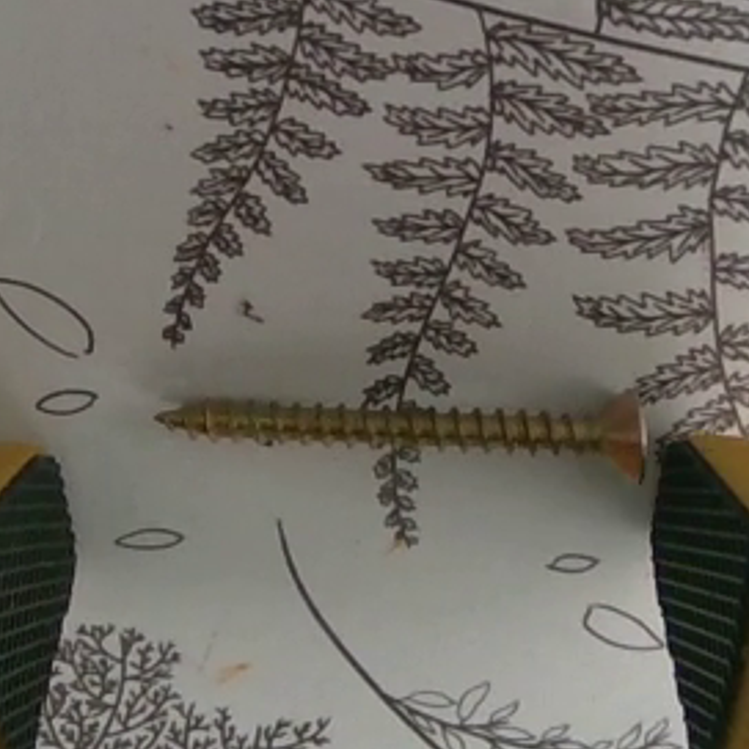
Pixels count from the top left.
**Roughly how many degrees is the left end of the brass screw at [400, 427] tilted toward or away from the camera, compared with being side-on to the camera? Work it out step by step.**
Ends: left [158, 417]; right [648, 436]
Axis, right to left (right, down, forward): x=-1.00, y=-0.04, z=-0.06
Result: toward by 5°

